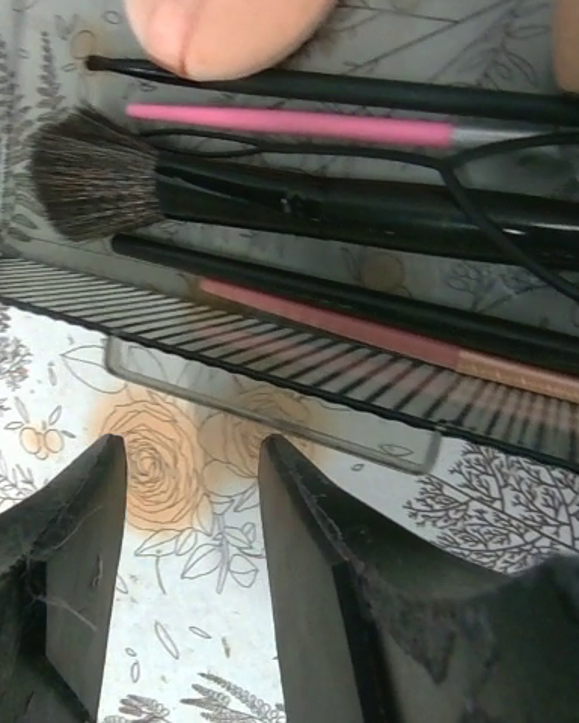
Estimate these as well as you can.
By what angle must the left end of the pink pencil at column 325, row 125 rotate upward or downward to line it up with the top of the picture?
Turn it 4° down
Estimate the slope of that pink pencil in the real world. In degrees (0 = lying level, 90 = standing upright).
0°
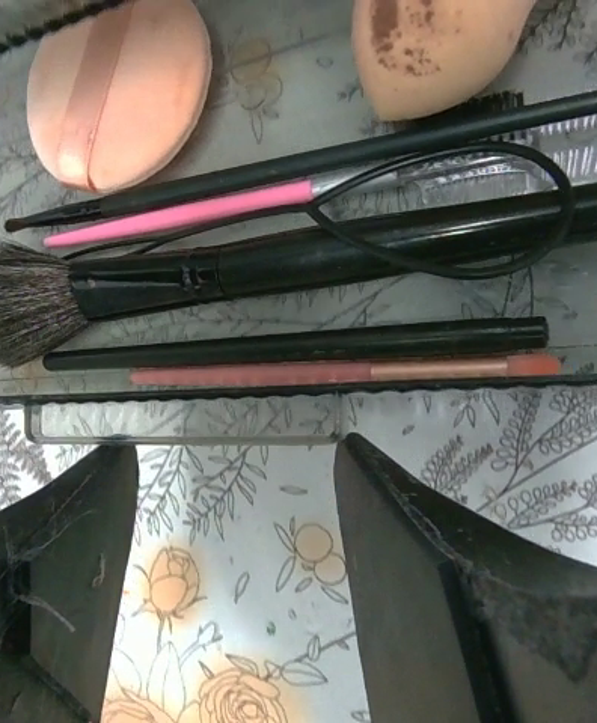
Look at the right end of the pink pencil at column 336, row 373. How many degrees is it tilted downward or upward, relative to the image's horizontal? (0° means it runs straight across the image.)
2° up
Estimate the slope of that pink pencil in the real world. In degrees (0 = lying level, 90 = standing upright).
1°
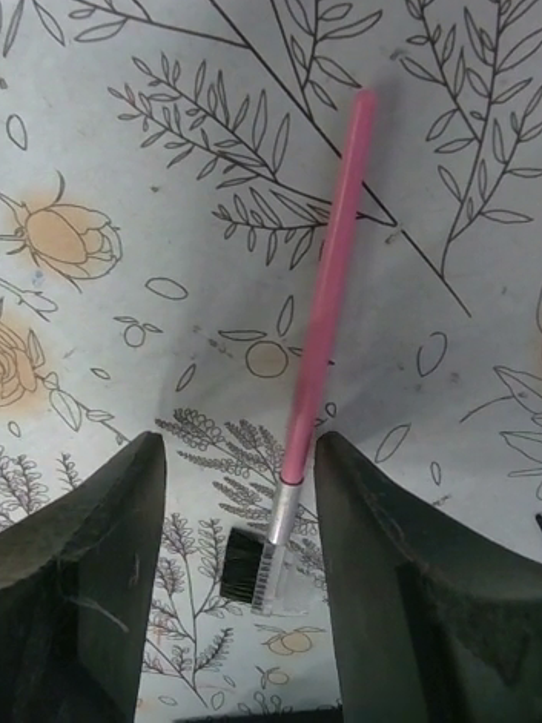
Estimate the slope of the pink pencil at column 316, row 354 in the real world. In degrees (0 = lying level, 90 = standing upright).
0°
